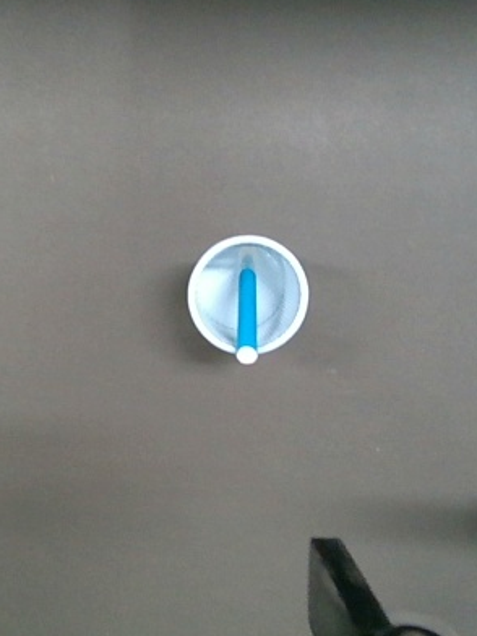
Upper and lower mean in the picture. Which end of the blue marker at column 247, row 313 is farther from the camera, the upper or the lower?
Upper
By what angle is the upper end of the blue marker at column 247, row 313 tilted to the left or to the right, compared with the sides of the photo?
0 deg
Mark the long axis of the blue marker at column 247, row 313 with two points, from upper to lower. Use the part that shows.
column 247, row 262 and column 247, row 364
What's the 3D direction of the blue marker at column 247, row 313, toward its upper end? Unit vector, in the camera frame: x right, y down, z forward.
[0.01, -0.65, 0.76]
